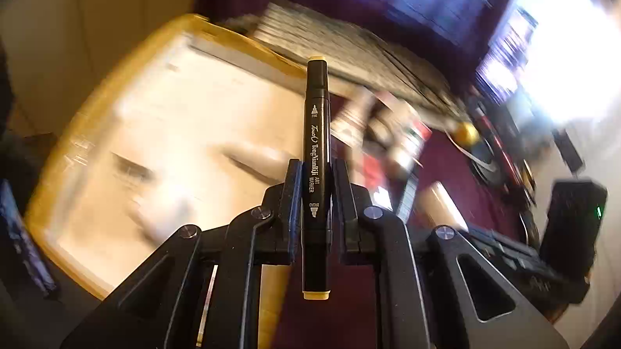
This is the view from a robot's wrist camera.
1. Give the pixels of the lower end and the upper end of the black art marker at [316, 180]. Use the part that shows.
[315, 300] and [317, 58]
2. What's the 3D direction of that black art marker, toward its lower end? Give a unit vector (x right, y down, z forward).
x=-0.02, y=0.95, z=-0.32
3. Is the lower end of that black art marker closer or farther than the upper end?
closer
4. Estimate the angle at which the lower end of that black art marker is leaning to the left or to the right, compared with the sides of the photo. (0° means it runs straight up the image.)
1 degree to the left
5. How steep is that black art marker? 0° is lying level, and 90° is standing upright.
8 degrees
